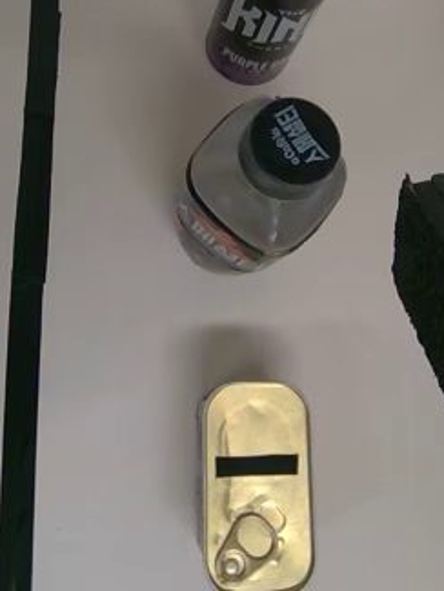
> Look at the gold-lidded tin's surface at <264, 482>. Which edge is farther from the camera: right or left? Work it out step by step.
Normal (right, down, forward): (0.13, -0.10, -0.99)
Result: The right edge
